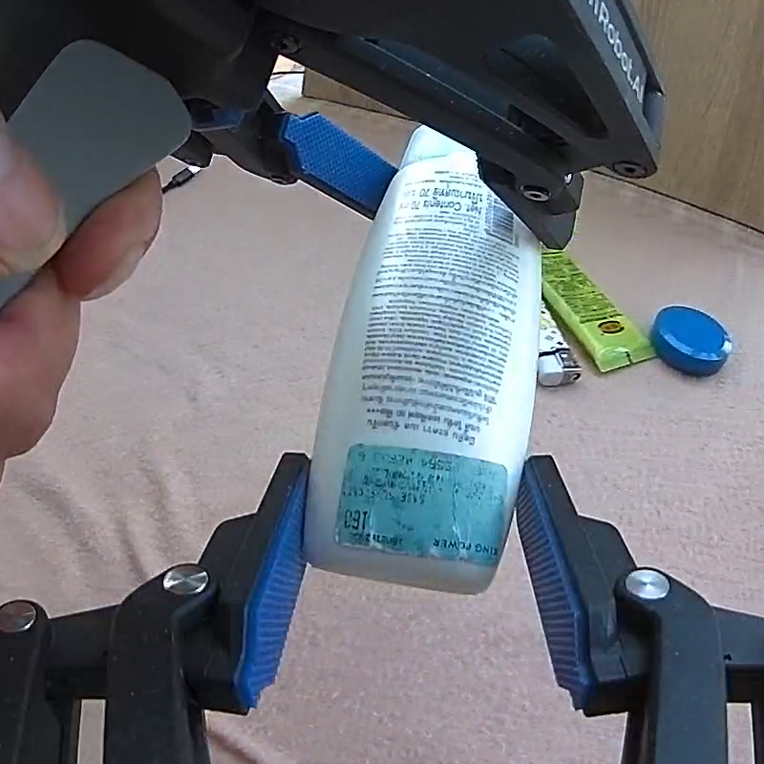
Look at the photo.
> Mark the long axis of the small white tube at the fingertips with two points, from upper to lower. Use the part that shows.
<452, 132> and <411, 587>
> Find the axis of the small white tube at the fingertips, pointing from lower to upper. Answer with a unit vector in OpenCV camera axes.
(0.12, -0.88, 0.45)
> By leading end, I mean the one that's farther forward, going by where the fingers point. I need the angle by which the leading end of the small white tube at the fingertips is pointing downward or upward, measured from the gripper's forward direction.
upward by 42°
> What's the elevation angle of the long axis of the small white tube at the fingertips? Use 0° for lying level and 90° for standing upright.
18°
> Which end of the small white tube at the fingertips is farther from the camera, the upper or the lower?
the upper end
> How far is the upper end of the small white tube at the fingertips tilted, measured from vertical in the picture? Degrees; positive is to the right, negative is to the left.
5
